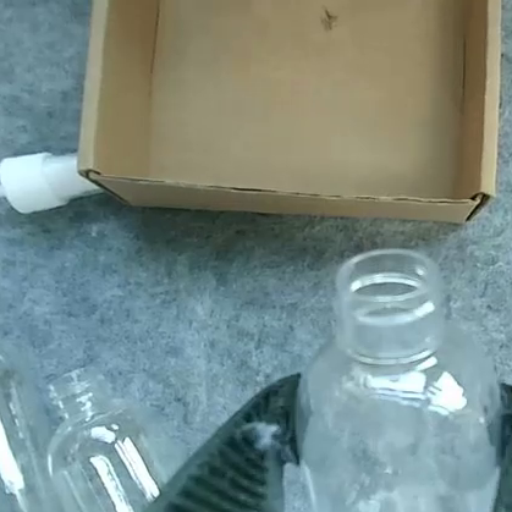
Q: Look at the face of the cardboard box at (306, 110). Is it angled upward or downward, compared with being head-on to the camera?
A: upward
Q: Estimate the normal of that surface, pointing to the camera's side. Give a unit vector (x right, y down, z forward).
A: x=-0.20, y=-0.19, z=-0.96
